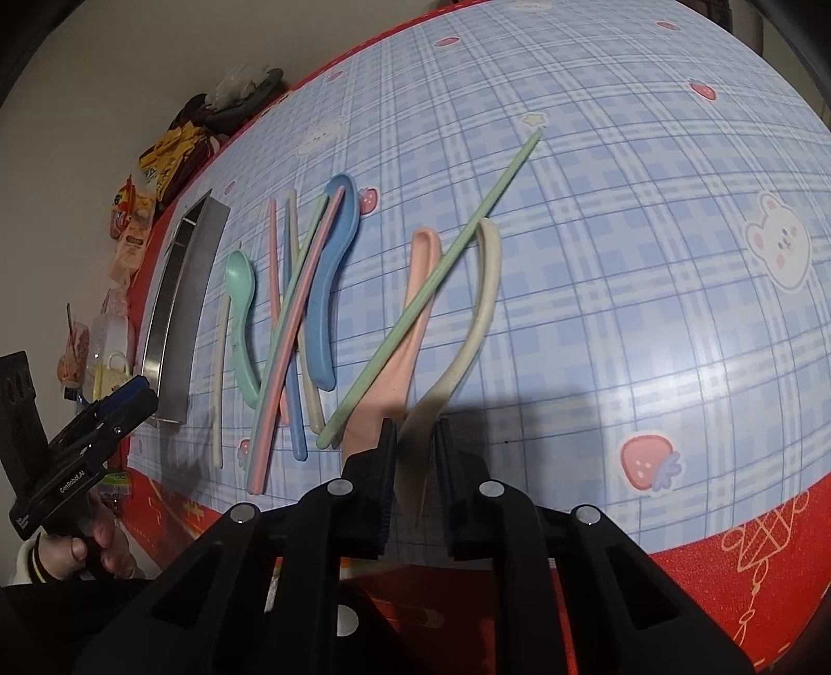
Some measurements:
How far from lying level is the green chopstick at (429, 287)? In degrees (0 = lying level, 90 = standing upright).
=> 5 deg
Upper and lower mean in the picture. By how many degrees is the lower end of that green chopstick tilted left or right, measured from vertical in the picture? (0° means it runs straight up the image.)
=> left by 35 deg
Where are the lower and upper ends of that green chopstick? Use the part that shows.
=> (320, 449) and (541, 130)
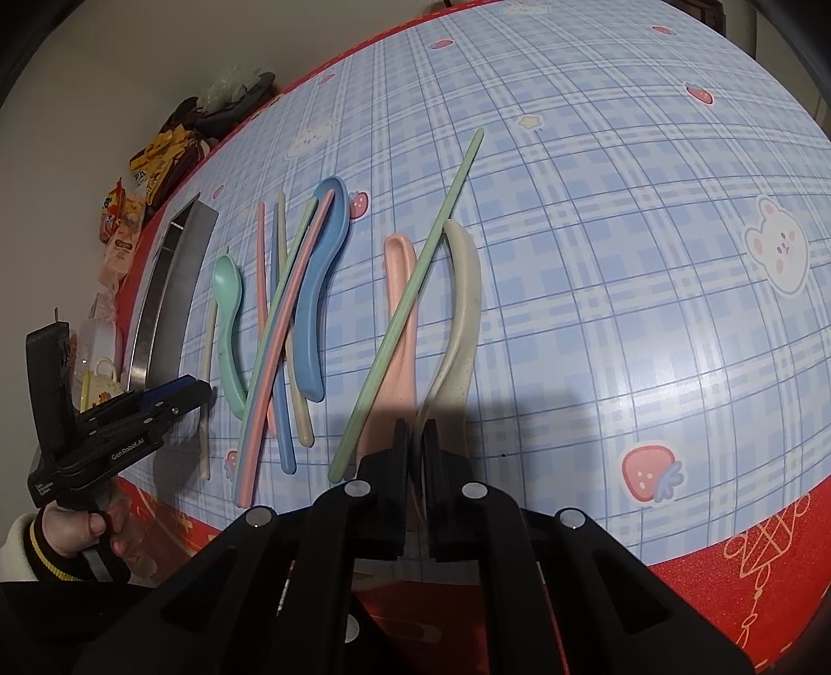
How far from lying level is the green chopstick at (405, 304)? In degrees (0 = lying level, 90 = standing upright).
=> 4 deg
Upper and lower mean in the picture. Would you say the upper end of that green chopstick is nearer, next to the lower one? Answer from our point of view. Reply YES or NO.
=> NO
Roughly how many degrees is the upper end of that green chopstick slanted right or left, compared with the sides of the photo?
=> right by 23 deg
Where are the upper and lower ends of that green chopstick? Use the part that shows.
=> (482, 129) and (333, 483)
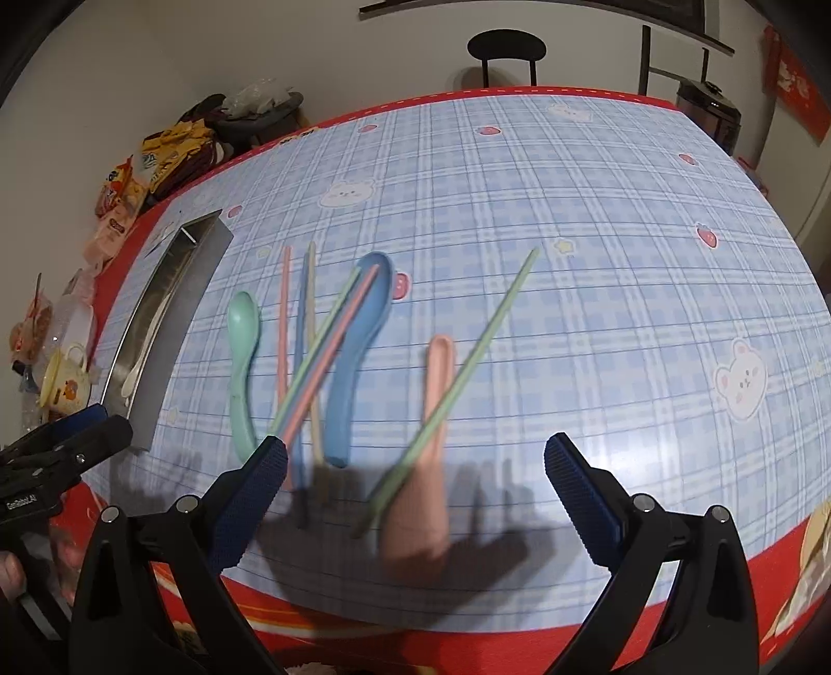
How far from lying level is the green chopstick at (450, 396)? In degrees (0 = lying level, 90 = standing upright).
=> 3 deg
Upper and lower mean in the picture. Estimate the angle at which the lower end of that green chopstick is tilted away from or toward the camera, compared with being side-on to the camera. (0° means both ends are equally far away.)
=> toward the camera by 19 deg
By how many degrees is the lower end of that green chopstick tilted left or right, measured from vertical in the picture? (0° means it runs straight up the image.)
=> left by 33 deg
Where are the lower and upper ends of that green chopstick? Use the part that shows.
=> (352, 537) and (537, 247)
